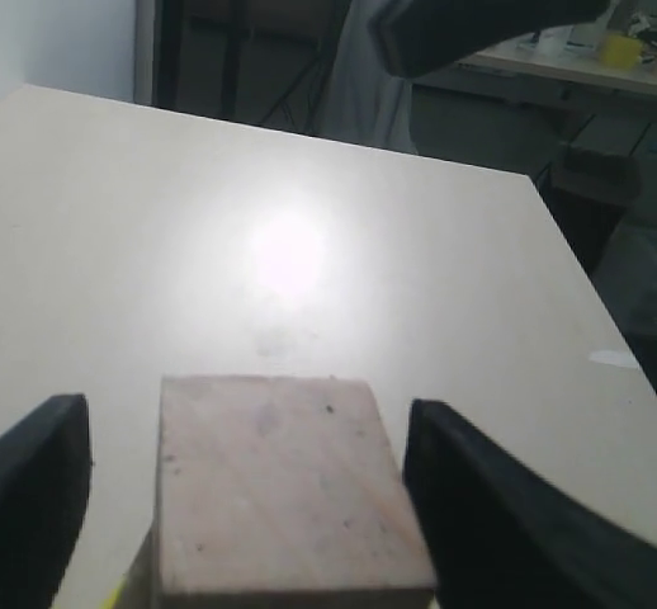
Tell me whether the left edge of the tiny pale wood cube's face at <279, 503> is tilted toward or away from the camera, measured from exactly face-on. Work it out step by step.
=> Normal (right, down, forward): (0.20, -0.79, -0.57)
Result: Toward
